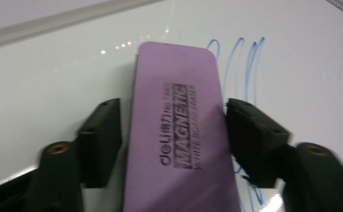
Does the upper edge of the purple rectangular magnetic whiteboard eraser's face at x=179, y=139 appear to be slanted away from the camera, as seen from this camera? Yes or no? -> Yes
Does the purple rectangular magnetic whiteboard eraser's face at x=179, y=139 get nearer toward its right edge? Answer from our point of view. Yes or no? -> No
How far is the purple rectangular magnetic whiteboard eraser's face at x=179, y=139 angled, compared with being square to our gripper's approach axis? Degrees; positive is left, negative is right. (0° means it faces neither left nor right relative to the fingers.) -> -11
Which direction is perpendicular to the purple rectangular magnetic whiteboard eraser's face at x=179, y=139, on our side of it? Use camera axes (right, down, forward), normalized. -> x=0.20, y=-0.46, z=-0.87
